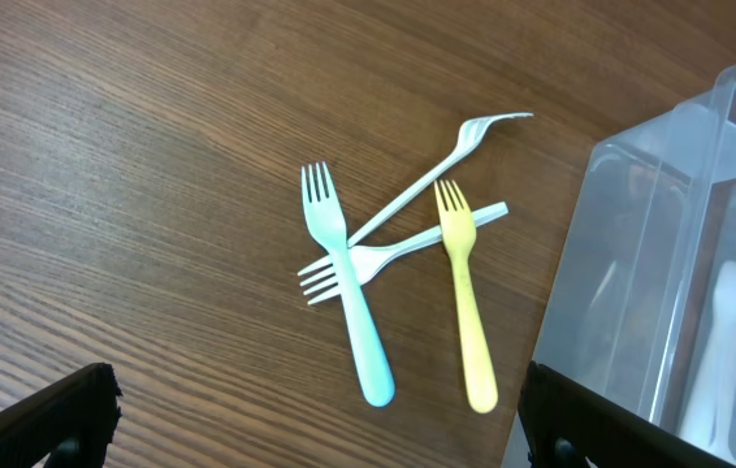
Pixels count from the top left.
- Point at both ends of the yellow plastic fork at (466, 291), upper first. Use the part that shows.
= (448, 179) and (485, 412)
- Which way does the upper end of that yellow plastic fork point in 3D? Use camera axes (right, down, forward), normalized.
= x=-0.14, y=-0.99, z=0.07
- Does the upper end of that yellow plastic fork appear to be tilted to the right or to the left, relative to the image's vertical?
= Left
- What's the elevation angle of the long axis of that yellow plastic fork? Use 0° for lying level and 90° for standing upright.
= 1 degree
